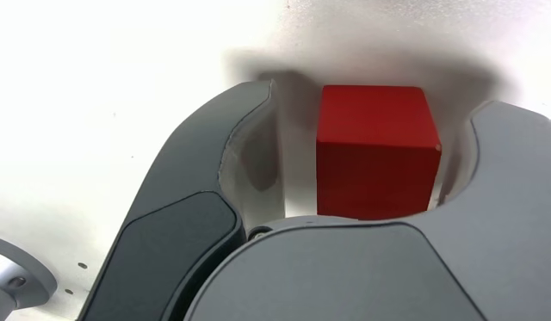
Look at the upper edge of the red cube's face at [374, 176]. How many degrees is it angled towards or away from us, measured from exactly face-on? 38 degrees towards
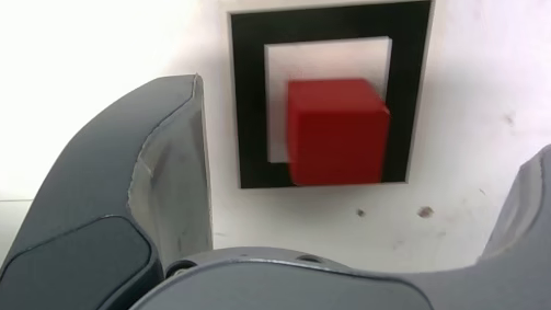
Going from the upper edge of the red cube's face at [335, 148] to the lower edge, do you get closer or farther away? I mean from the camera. Farther away
